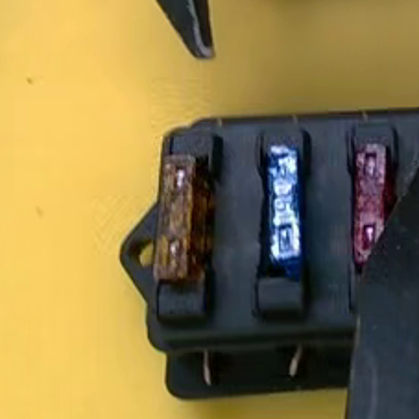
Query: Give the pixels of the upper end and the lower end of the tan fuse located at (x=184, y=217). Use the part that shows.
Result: (x=189, y=155) and (x=178, y=281)
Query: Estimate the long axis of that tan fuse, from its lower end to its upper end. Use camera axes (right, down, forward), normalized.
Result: [0.04, -0.97, 0.24]
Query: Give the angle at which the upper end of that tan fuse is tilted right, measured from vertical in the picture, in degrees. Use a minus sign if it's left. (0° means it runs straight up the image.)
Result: 5
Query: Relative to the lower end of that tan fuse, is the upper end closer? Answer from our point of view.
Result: no
